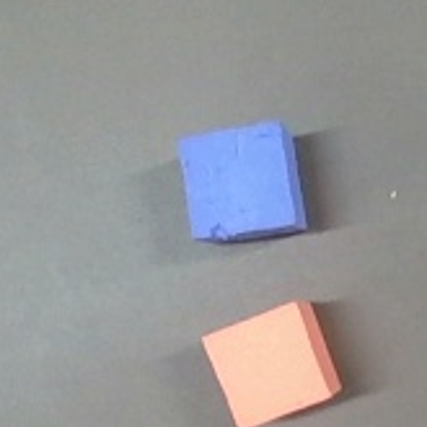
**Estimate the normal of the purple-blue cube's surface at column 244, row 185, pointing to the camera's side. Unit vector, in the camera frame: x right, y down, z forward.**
(-0.20, -0.06, -0.98)

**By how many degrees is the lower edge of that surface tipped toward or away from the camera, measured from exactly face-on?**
5° toward the camera

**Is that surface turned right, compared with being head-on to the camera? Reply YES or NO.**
NO

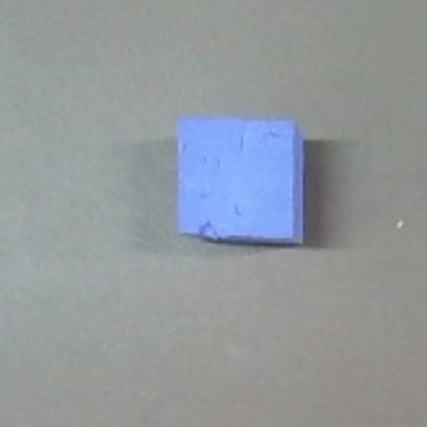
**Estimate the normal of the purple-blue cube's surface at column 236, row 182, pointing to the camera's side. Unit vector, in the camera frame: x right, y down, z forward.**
(-0.17, -0.07, -0.98)

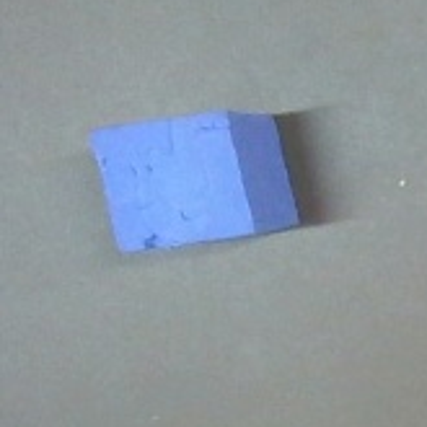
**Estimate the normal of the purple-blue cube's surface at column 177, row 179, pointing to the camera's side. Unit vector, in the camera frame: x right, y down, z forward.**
(-0.38, 0.09, -0.92)

